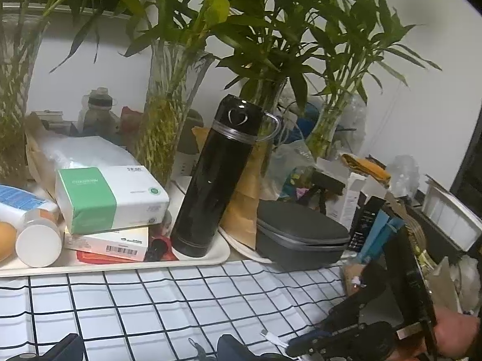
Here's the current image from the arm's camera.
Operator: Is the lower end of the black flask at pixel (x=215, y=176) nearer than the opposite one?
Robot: no
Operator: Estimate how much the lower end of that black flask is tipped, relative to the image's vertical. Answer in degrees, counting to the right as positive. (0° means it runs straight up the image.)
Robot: -21
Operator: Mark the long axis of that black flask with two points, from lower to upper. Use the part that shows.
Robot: (x=184, y=254) and (x=244, y=99)
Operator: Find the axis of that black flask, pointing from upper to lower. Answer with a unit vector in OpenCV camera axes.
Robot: [-0.39, 0.88, 0.28]
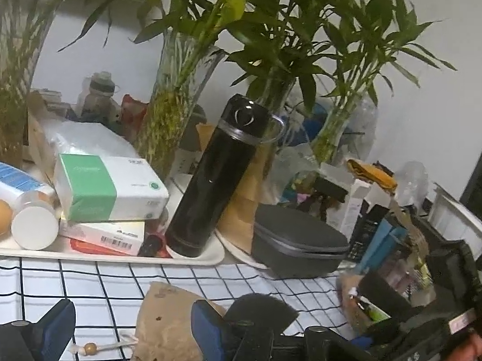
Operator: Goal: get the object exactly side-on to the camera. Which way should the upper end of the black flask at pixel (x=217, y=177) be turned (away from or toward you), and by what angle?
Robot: turn it 18° away from me
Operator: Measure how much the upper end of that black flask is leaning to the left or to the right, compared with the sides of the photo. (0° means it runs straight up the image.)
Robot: 27° to the right
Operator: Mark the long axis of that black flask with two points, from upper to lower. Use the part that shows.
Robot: (x=254, y=101) and (x=178, y=253)
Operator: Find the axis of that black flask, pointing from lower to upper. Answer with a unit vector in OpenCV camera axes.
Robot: [0.46, -0.85, -0.26]
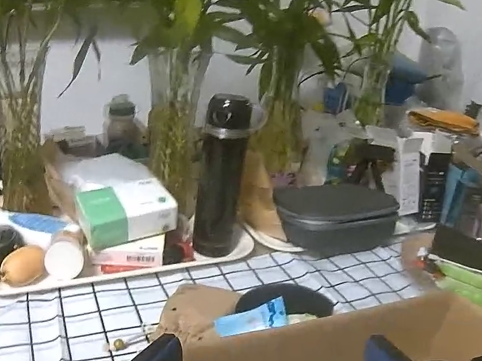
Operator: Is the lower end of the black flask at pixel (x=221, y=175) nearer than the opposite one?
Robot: no
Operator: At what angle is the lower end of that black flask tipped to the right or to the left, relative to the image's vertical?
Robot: 8° to the left
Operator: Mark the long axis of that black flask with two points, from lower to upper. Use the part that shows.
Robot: (x=210, y=257) and (x=232, y=94)
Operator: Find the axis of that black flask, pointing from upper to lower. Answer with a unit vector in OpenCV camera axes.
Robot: [-0.14, 0.93, 0.34]
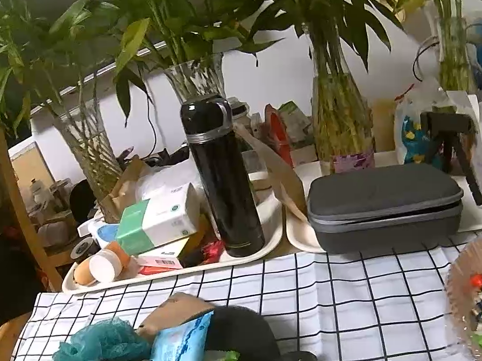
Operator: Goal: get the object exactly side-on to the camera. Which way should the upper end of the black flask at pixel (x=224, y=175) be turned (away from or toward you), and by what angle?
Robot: turn it 23° away from me
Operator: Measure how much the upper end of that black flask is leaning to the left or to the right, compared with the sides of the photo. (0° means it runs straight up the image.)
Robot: 16° to the left
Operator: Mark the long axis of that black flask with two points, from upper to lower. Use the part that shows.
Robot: (x=202, y=96) and (x=247, y=256)
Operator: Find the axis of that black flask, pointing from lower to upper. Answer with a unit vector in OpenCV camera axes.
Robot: [-0.23, -0.89, -0.40]
